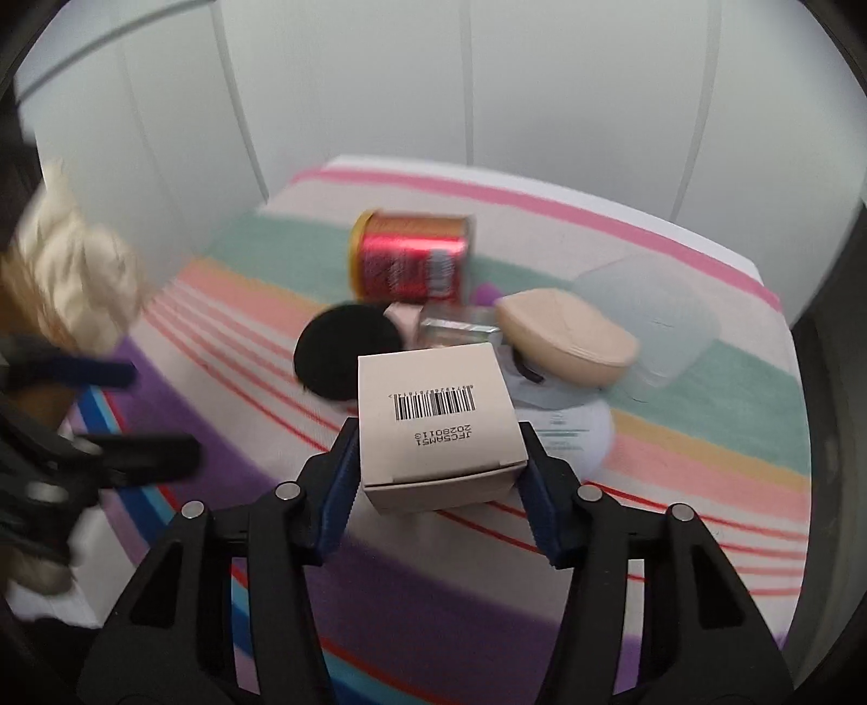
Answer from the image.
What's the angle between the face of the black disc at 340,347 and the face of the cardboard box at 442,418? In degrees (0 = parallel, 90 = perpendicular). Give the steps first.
Normal (right, down, forward): x=-0.02, y=-0.38, z=-0.92
Other normal: x=0.01, y=-0.68, z=-0.74
Result: 20 deg
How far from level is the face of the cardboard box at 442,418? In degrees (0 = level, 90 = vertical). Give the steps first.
Normal (right, down, forward): x=0.01, y=-0.68, z=-0.74
Up: x=-0.07, y=-0.59, z=-0.80
Result: 8 deg
